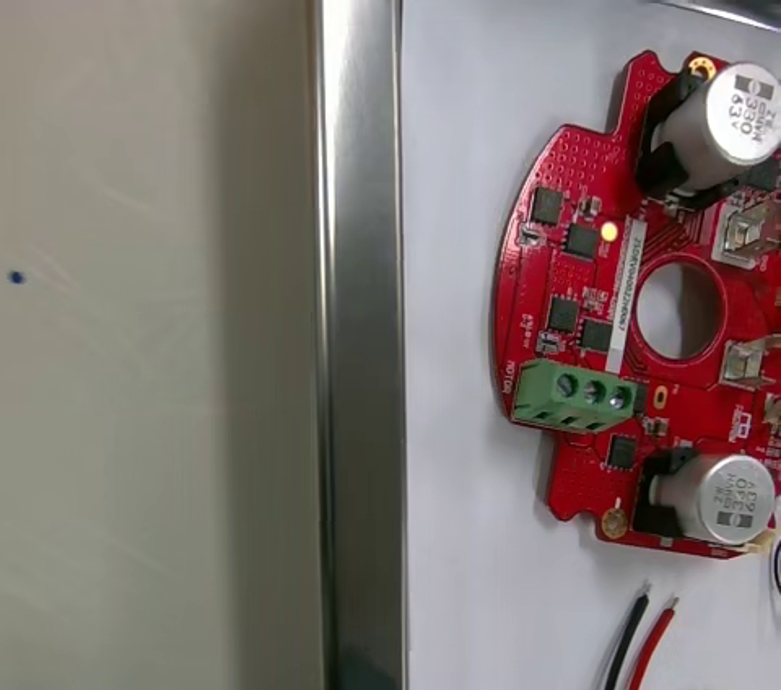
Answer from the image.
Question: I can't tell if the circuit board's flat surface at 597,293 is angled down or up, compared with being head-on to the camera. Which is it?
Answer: Up

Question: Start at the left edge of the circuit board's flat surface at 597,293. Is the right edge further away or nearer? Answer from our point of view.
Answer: Further away

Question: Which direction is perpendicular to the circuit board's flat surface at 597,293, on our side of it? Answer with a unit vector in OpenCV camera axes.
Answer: x=0.26, y=-0.16, z=-0.95

